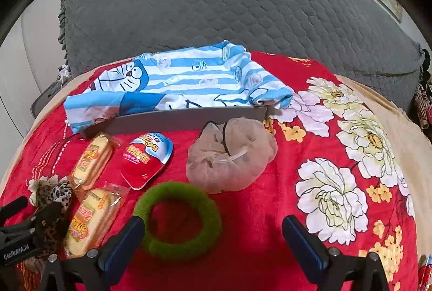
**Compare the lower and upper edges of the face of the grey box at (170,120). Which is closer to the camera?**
Upper.

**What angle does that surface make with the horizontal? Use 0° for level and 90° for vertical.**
85 deg.

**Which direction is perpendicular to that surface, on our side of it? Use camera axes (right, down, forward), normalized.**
[0.03, 0.68, -0.73]

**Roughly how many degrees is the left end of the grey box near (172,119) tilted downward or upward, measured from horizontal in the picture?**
Down by 7 deg.

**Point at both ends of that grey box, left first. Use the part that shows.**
(79,136) and (268,114)

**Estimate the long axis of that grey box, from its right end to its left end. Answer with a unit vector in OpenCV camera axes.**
[-1.00, 0.06, 0.01]

